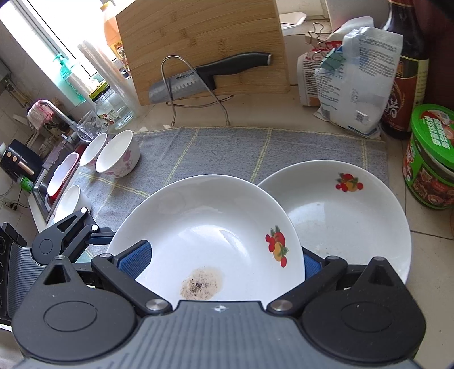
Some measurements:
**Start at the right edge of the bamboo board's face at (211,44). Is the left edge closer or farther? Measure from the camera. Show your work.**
Normal (right, down, forward): x=-0.51, y=0.52, z=-0.68
Result: farther

